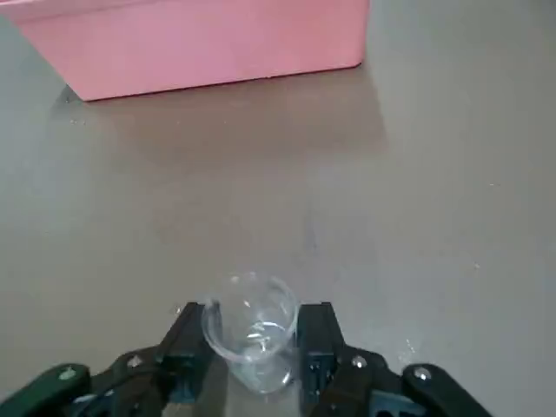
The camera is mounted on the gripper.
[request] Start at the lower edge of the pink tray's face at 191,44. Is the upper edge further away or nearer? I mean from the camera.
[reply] Nearer
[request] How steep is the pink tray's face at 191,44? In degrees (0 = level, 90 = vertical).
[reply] 85°
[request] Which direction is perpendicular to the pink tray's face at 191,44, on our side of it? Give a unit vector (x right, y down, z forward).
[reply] x=-0.01, y=0.85, z=-0.52
